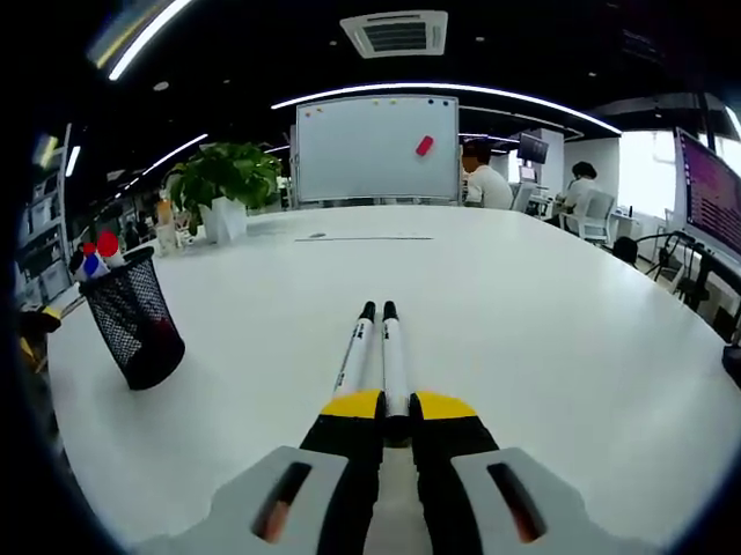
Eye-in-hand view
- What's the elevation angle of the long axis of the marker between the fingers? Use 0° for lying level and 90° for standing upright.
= 3 degrees
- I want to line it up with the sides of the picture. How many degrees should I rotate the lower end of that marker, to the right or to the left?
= turn it to the left by 4 degrees
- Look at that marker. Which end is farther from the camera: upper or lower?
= the upper end
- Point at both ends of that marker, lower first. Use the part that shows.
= (x=400, y=441) and (x=389, y=301)
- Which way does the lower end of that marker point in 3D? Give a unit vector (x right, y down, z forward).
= x=-0.04, y=0.35, z=-0.94
